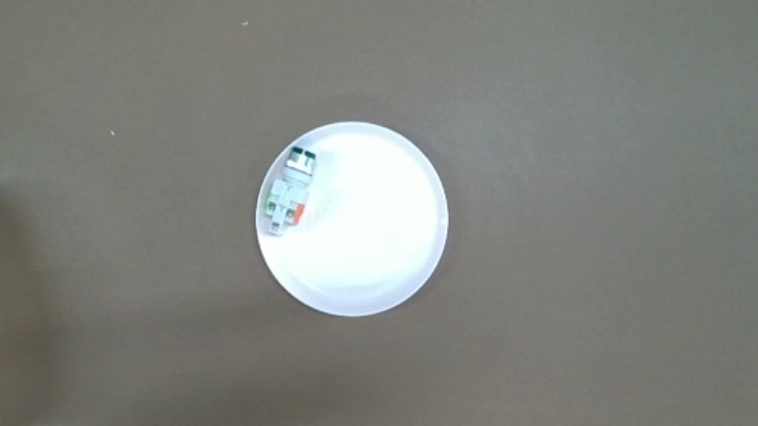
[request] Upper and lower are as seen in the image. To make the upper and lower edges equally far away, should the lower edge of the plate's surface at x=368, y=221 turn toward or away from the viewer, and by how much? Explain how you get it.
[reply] Normal (right, down, forward): [-0.01, -0.02, -1.00]
Result: 0 degrees
